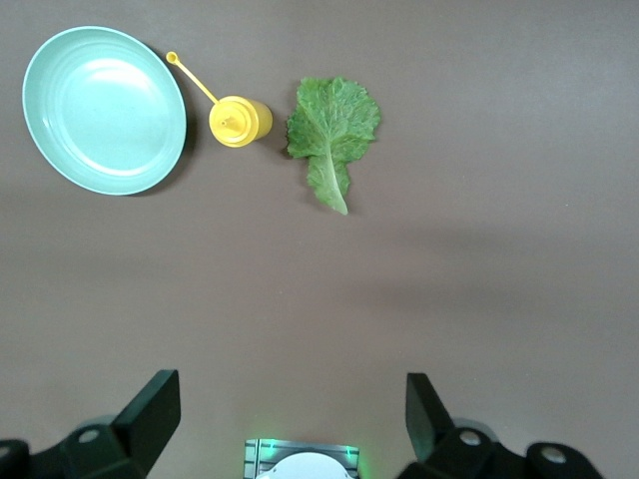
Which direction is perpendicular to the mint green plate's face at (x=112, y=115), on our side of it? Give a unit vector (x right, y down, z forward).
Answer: x=0.01, y=0.30, z=-0.96
